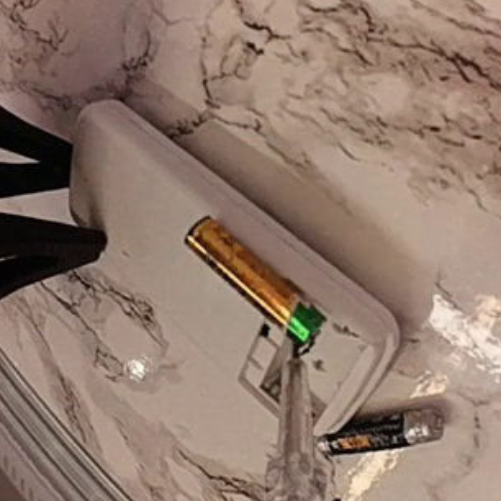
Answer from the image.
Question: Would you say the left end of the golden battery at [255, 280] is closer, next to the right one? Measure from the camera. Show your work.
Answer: Ends: left [194, 226]; right [317, 333]
Axis, right to left (right, down, forward): (-0.73, -0.62, 0.30)
Result: No.

